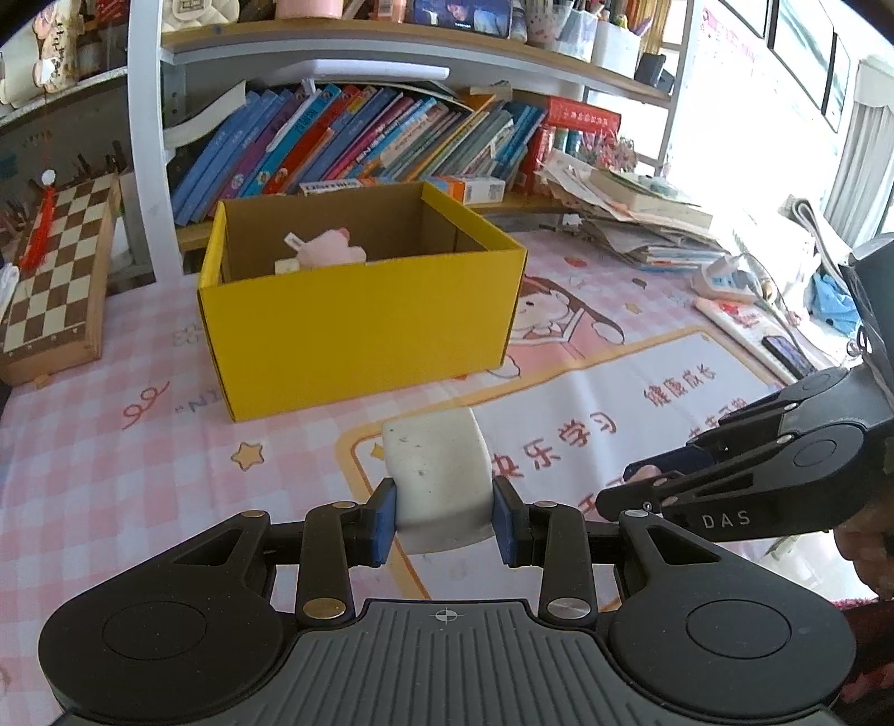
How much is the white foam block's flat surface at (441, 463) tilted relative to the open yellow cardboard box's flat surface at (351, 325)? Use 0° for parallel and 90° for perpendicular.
89 degrees
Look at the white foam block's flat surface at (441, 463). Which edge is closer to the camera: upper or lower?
Lower
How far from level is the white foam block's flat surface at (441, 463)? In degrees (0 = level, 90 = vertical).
10 degrees
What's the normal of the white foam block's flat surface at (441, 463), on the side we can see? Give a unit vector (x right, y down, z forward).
x=-0.05, y=-0.75, z=-0.66
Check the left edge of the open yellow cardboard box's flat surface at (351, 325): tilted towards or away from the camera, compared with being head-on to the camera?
Towards
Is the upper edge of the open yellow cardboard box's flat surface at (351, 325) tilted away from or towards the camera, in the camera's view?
Towards
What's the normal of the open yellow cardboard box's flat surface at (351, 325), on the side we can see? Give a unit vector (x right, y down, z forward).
x=0.40, y=0.61, z=-0.68
